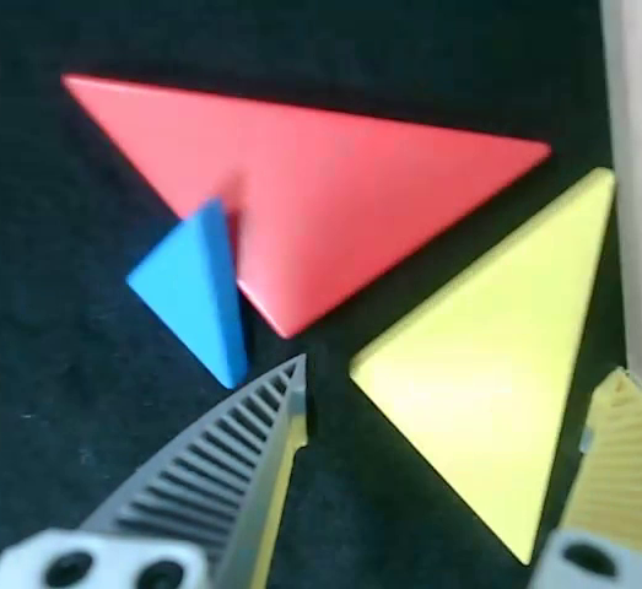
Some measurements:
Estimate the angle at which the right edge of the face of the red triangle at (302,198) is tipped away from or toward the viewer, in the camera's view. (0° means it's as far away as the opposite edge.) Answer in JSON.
{"direction": "toward", "degrees": 7}
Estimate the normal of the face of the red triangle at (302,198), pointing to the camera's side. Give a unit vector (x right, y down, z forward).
x=-0.09, y=0.28, z=-0.95
